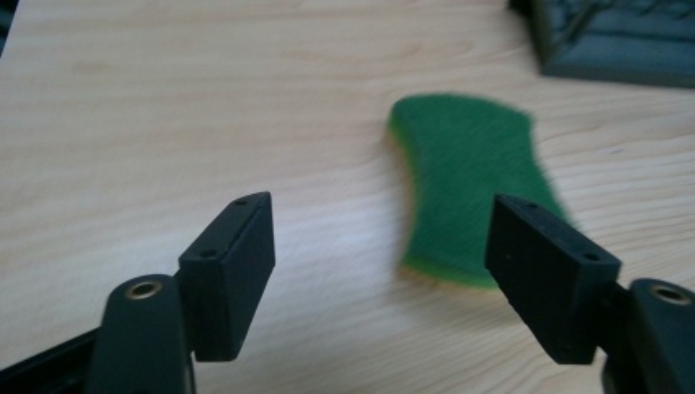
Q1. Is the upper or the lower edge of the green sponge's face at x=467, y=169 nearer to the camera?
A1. The lower edge

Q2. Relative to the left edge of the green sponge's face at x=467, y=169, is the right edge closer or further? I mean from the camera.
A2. Further

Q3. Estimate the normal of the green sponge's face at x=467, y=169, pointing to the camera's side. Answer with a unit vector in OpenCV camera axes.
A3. (0.09, -0.53, -0.84)

